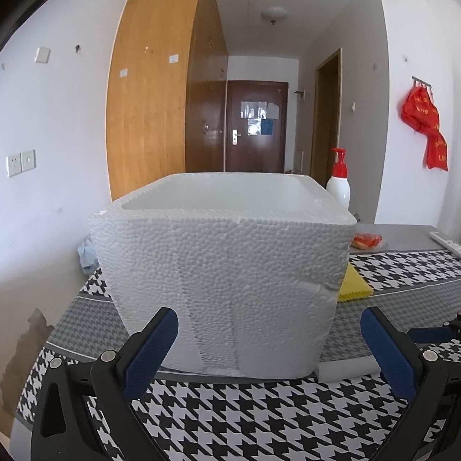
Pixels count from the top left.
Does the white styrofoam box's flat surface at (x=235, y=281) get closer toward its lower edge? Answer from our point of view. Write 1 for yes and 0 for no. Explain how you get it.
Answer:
Normal (right, down, forward): x=-0.14, y=0.39, z=-0.91
Result: 0
